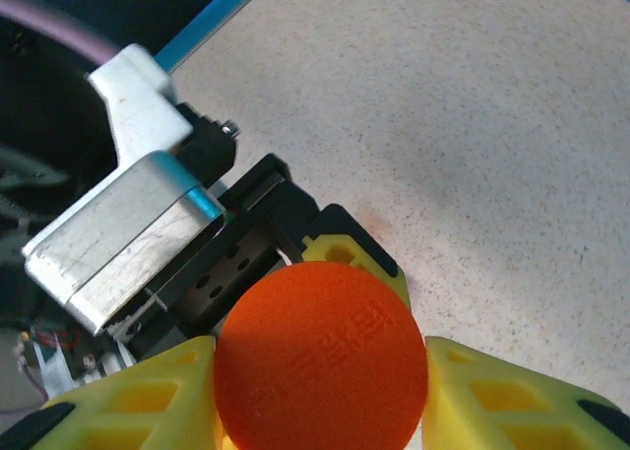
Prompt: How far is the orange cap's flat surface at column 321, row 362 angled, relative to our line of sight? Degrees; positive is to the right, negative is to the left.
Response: 0

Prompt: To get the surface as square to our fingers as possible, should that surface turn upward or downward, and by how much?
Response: Turn it down by 45 degrees

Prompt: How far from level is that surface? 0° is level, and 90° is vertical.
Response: 18 degrees

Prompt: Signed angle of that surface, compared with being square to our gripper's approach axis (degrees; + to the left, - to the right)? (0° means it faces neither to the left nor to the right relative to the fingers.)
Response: -1

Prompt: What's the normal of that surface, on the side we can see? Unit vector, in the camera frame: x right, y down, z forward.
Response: (-0.01, -0.30, -0.95)

